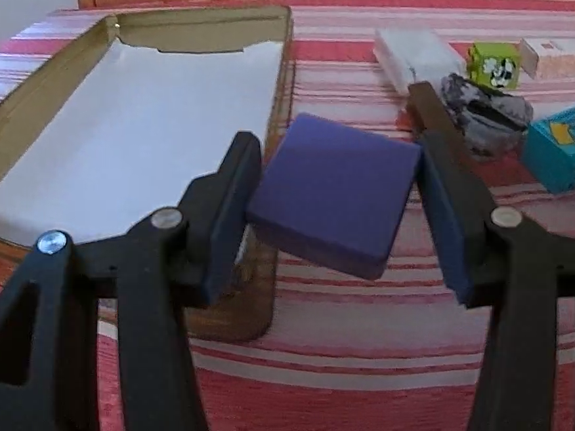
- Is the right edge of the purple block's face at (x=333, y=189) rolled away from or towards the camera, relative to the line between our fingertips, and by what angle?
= towards the camera by 2°
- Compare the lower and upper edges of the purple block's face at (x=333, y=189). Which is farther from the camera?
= the upper edge
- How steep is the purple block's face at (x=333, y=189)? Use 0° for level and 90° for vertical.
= 18°
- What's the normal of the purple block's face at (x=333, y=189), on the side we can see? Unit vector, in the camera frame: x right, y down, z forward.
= x=-0.12, y=-0.40, z=-0.91
